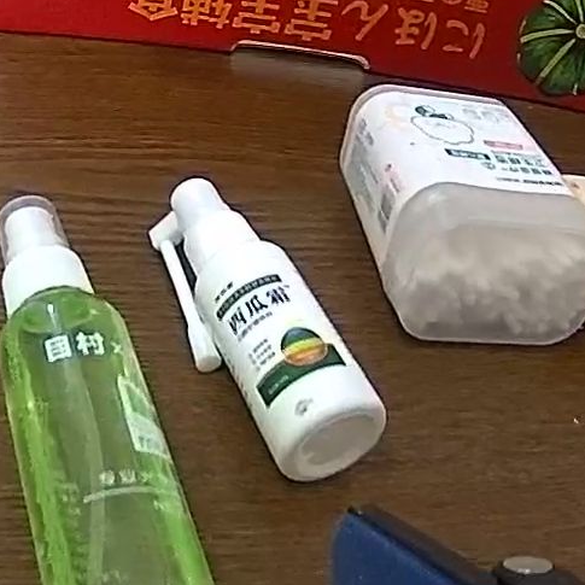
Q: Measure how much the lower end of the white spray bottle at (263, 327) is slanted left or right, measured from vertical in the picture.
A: right by 34°
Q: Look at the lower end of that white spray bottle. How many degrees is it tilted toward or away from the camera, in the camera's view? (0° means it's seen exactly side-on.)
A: toward the camera by 43°
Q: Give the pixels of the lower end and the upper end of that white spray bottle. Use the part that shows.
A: (353, 463) and (169, 192)
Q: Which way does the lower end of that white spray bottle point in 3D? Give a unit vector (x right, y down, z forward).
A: [0.45, 0.59, -0.66]
